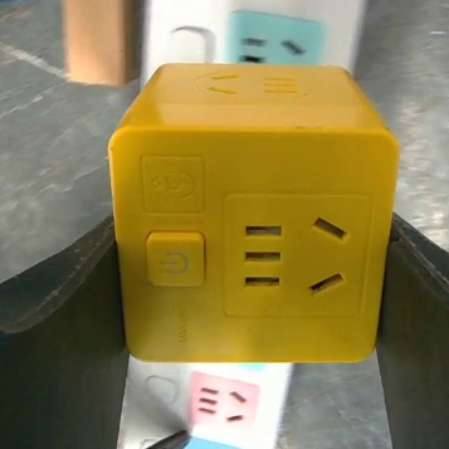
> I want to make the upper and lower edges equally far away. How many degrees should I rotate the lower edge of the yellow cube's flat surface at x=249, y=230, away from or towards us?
turn it towards us by 28°
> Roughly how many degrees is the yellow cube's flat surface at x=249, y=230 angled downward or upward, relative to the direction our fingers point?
up by 31°
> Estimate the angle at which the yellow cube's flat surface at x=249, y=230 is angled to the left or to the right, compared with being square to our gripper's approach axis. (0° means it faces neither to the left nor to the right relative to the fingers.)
right by 2°
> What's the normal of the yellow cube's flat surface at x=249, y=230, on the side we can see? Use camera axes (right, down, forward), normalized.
x=-0.03, y=0.46, z=-0.89
